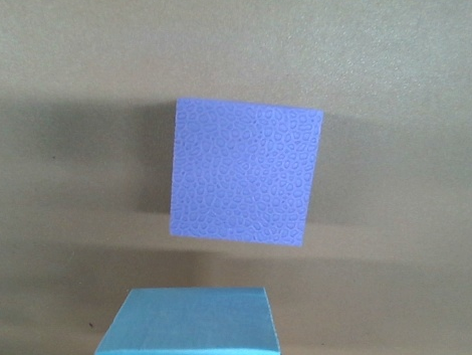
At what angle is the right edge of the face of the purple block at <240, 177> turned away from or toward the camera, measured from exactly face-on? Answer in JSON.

{"direction": "away", "degrees": 2}

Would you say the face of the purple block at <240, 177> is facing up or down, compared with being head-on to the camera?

Down.

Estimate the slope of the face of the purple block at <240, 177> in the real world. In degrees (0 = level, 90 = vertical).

0 degrees.

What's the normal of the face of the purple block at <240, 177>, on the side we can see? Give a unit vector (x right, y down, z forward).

(0.02, 0.20, -0.98)

